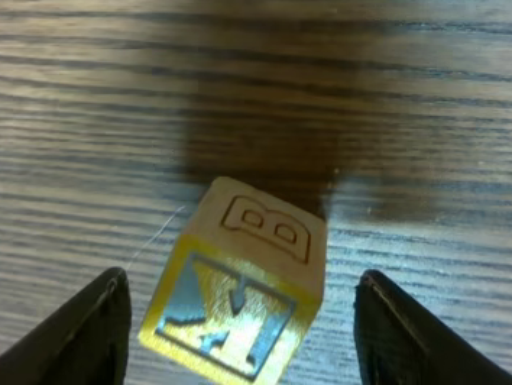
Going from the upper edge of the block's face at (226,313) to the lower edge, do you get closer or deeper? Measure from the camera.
deeper
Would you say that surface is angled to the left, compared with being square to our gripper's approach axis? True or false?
true
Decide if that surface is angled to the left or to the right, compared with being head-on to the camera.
left
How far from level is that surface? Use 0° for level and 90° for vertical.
7°
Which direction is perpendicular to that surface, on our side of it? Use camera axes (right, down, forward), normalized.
[-0.13, 0.28, -0.95]
